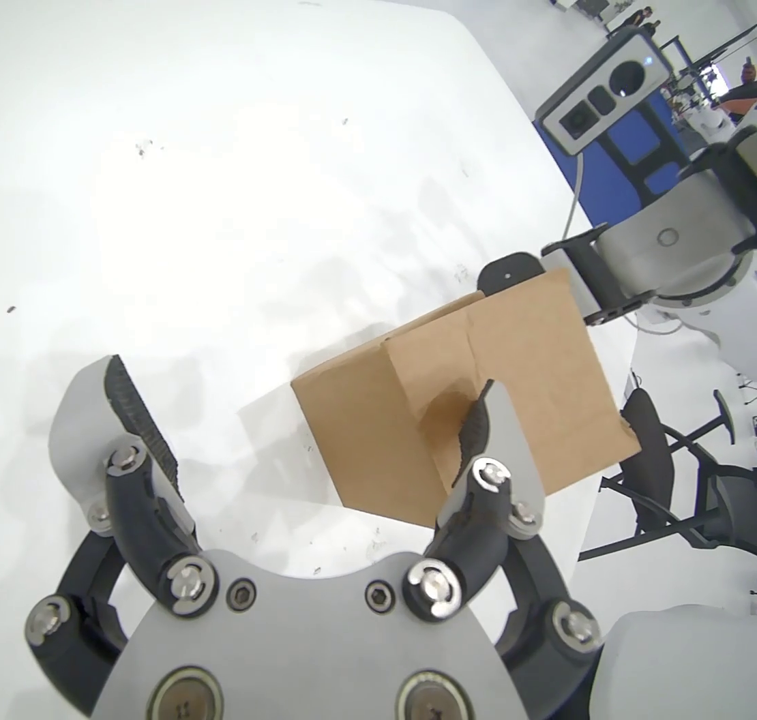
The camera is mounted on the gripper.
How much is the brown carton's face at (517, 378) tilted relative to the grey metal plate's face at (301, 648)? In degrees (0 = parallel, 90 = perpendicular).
47°
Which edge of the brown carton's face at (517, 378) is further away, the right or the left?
right
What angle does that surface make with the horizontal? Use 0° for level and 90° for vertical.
28°
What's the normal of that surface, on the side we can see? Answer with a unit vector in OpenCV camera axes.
x=0.27, y=-0.01, z=-0.96
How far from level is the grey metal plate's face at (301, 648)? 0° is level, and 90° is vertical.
40°
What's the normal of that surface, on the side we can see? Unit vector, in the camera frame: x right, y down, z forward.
x=0.16, y=-0.74, z=-0.66
